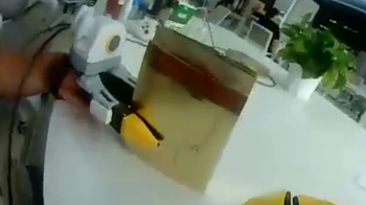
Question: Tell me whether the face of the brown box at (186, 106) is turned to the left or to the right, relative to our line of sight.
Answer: Left

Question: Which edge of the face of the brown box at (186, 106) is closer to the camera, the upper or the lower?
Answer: Upper

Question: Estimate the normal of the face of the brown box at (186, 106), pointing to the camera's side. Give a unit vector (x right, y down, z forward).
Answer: x=-0.41, y=0.33, z=-0.85

